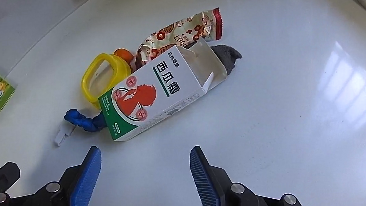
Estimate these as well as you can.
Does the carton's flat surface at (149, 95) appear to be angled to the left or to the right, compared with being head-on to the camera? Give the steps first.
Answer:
Normal (right, down, forward): [-0.27, -0.16, -0.95]
Result: left
